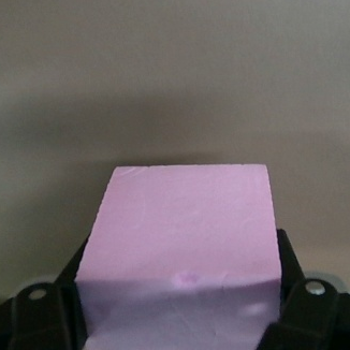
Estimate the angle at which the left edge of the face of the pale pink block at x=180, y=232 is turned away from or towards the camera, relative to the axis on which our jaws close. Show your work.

Normal (right, down, forward): x=-0.06, y=-0.84, z=-0.54
Line between the fingertips: x=1.00, y=-0.01, z=-0.09
Result: 0 deg

